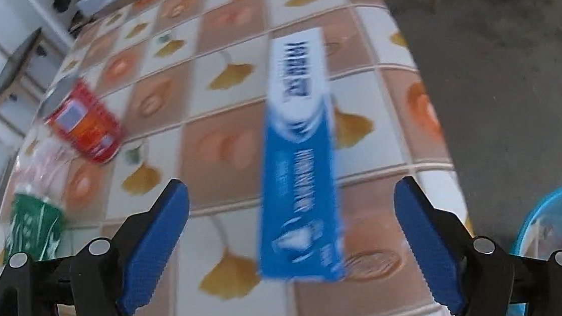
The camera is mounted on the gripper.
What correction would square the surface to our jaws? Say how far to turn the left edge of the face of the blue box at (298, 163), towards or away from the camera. turn it towards the camera by 19°
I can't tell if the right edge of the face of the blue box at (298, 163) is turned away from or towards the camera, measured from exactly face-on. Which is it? towards
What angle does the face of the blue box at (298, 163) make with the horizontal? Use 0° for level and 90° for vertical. 2°
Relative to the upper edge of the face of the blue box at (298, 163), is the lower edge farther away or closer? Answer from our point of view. closer
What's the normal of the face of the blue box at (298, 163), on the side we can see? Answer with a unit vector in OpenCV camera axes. x=-0.36, y=-0.46, z=-0.81
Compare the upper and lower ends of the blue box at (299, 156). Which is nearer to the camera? lower
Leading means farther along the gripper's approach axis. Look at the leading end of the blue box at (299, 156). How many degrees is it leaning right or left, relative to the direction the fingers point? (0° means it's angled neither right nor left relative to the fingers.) 0°
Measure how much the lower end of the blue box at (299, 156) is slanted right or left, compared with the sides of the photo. right by 1°
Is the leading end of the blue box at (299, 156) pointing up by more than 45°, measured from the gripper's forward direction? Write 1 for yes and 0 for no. 0
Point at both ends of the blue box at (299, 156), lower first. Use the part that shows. (300, 282) and (297, 28)
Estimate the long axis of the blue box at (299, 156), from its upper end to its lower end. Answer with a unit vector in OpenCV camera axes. x=-0.02, y=0.88, z=-0.48
